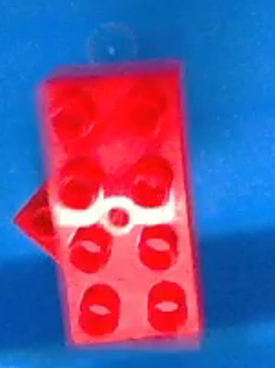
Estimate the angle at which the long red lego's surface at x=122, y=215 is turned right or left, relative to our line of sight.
left by 5°

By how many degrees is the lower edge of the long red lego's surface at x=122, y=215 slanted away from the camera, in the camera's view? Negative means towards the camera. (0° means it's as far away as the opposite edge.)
16

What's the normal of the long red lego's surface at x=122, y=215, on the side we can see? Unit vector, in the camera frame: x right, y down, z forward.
(-0.06, 0.23, -0.97)

